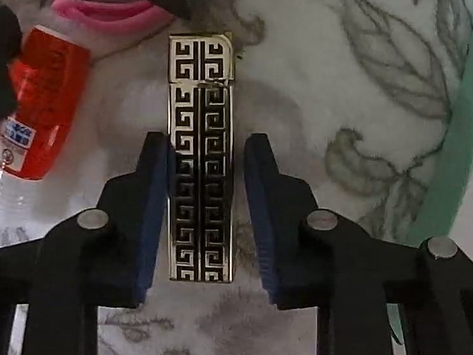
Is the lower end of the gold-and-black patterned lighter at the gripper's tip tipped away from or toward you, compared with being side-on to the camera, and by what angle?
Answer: away from me by 5 degrees
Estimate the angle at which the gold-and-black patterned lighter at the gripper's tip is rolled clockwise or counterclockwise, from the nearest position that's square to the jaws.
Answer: counterclockwise by 1 degree
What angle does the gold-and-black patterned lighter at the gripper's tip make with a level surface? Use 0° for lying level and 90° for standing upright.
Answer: 1 degree
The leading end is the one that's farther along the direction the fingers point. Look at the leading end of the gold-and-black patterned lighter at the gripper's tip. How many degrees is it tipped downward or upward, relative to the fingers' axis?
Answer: upward by 63 degrees
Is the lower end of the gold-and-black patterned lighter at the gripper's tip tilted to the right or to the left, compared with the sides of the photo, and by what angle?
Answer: to the right by 1 degree
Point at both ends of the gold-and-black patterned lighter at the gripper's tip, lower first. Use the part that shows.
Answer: column 203, row 283 and column 198, row 34
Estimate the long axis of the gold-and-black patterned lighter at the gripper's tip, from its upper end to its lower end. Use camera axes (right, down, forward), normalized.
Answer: (0.02, 0.99, 0.13)
